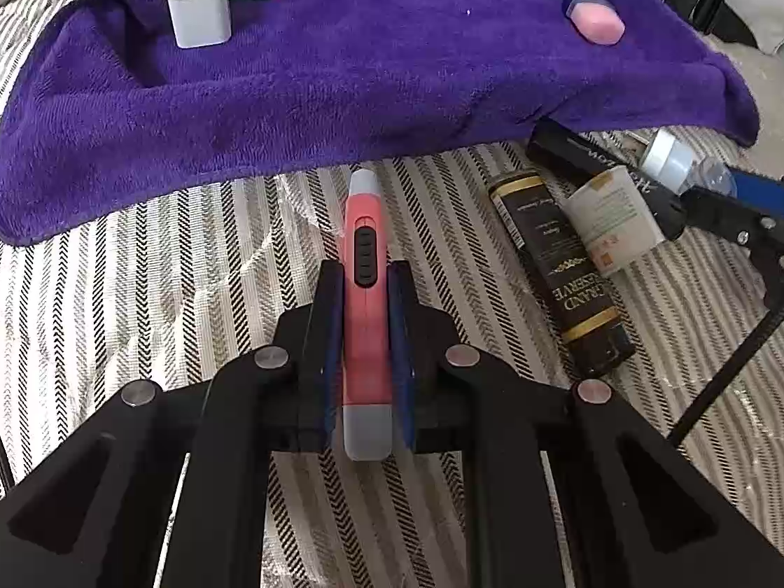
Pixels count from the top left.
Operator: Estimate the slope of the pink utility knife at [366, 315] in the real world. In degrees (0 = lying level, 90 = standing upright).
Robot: 2 degrees
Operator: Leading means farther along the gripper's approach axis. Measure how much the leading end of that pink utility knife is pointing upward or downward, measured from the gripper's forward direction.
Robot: up by 40 degrees
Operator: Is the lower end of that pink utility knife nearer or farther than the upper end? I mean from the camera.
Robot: nearer
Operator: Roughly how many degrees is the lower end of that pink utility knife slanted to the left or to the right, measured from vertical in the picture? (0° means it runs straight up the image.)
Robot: right by 1 degree
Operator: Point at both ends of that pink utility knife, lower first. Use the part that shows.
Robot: [369, 460] and [364, 169]
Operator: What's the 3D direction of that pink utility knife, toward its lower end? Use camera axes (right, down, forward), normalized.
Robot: [0.04, 0.96, -0.29]
